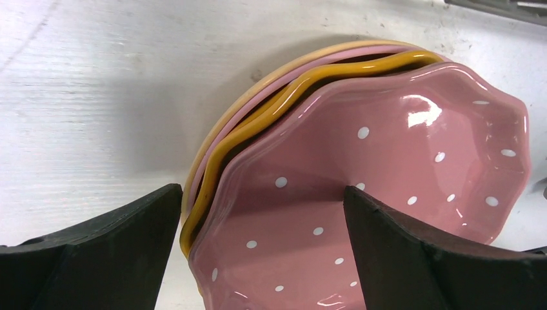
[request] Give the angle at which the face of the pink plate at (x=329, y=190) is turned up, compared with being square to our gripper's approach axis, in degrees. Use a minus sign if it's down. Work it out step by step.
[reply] Normal (right, down, forward): [0.26, 0.46, -0.85]
Fingers: [0.01, -0.77, 0.64]
Result: 22
